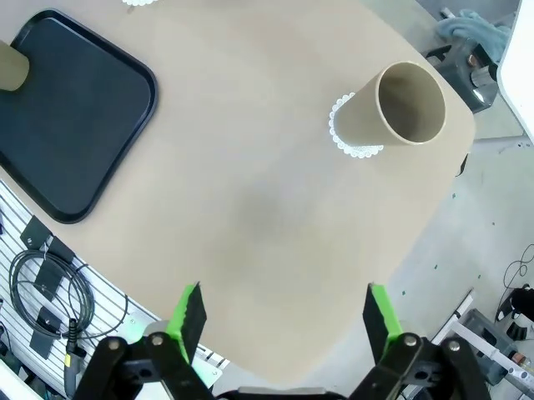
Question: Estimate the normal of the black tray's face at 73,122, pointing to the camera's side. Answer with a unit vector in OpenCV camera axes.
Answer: [0.09, 0.09, -0.99]

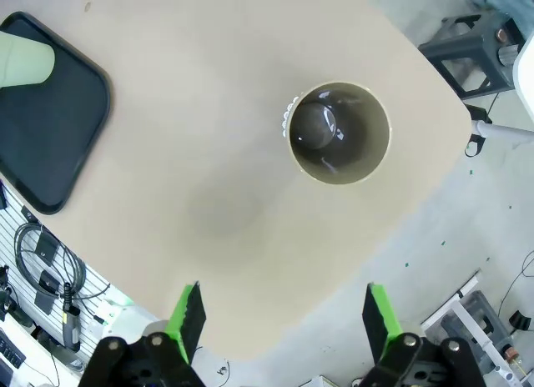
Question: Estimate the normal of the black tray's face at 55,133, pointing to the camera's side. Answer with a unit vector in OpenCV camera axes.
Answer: [-0.02, 0.27, -0.96]

